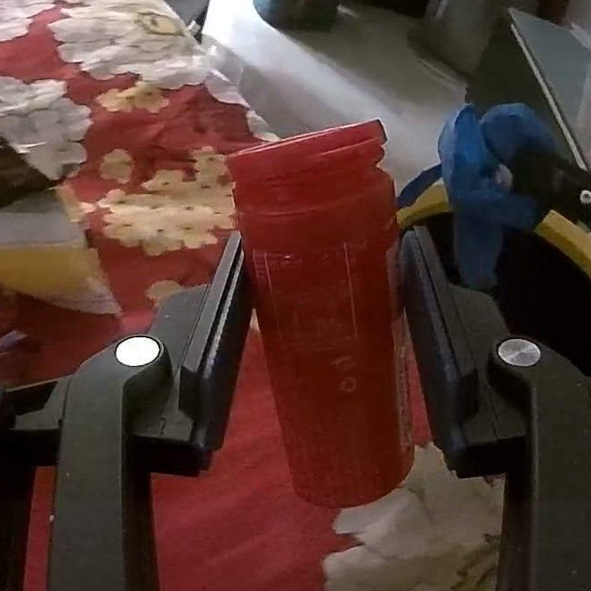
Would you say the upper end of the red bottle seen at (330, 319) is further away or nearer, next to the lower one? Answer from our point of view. Nearer.
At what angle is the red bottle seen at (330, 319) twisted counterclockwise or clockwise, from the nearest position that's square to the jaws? Counterclockwise by 8°.
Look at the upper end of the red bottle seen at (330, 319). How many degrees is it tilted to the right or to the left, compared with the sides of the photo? To the left by 8°.
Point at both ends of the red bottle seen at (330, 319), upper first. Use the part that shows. (305, 130) and (357, 505)
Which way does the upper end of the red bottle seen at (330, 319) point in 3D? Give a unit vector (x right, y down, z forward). (-0.14, -0.93, -0.34)
